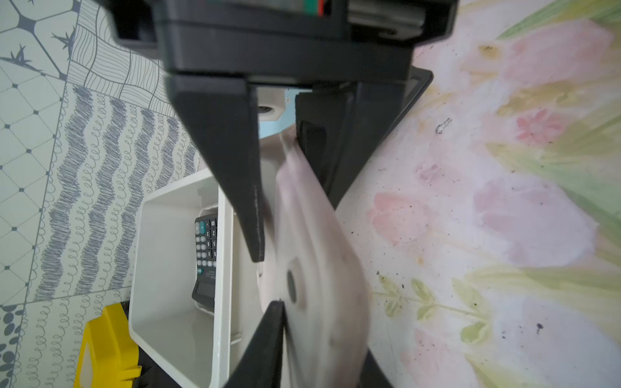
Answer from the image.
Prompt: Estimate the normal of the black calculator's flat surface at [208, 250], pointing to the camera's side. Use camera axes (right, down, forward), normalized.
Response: (-0.62, 0.00, -0.78)

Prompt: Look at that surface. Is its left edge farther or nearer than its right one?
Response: farther

